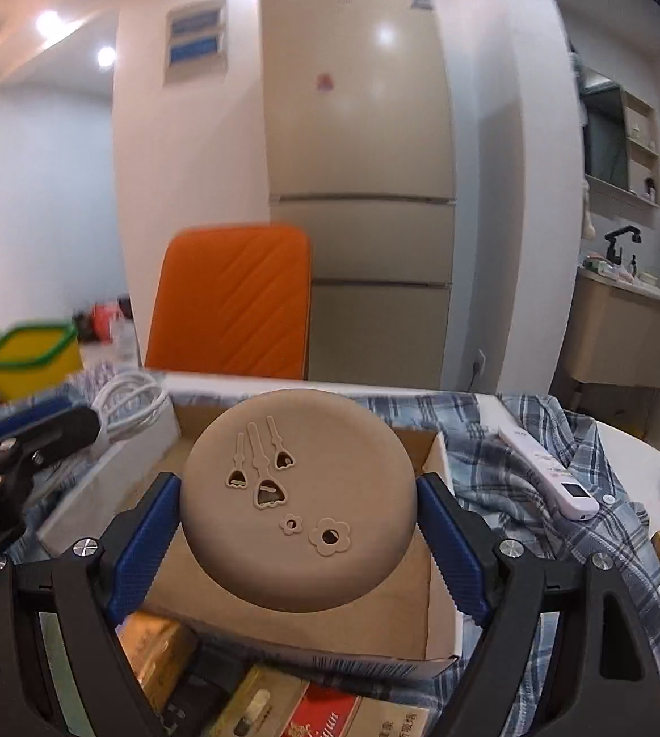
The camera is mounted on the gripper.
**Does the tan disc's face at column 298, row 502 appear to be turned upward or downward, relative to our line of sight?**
Upward

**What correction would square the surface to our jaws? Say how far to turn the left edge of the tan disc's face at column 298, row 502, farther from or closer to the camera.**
Turn it 3 degrees closer to the camera

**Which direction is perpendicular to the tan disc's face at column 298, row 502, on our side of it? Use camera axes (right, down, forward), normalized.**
(0.02, -0.62, -0.79)

